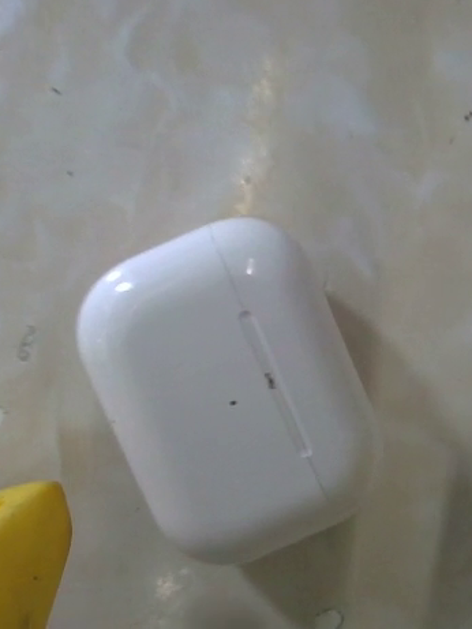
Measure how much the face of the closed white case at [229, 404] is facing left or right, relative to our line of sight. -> Left by 1°
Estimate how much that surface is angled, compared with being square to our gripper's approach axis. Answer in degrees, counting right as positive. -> 5
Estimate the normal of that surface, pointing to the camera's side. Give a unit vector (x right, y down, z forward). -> (-0.02, 0.05, -1.00)
